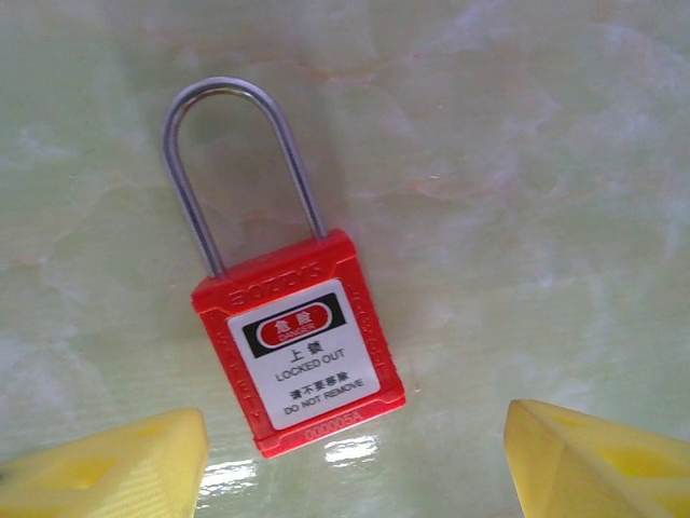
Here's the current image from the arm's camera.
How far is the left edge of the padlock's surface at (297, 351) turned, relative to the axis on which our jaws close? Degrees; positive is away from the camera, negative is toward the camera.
-7

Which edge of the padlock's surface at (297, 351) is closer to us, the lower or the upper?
upper

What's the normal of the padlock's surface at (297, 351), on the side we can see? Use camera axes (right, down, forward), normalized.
[0.11, 0.19, -0.98]

